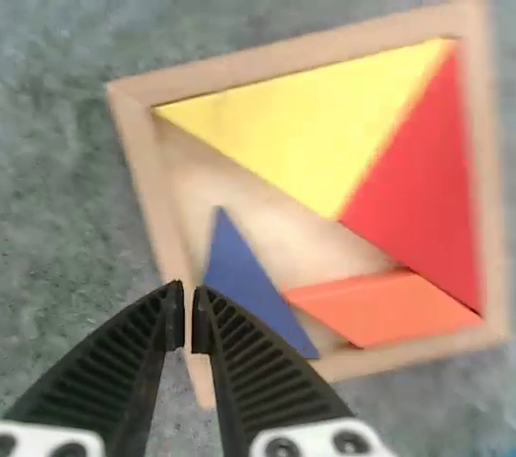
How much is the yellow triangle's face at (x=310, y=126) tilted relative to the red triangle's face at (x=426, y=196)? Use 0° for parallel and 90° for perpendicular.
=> 0 degrees
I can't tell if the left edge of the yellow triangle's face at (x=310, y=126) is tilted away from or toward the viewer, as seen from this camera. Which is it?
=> toward
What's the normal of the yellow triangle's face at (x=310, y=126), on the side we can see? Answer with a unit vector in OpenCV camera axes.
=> [0.15, 0.23, -0.96]
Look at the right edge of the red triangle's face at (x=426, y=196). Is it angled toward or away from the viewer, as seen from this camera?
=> away
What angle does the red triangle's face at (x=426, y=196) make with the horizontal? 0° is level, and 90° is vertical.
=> 4 degrees
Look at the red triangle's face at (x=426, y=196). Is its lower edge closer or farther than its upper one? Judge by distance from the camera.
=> farther
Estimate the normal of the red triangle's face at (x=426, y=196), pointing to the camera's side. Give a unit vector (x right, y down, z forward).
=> [0.15, 0.24, -0.96]
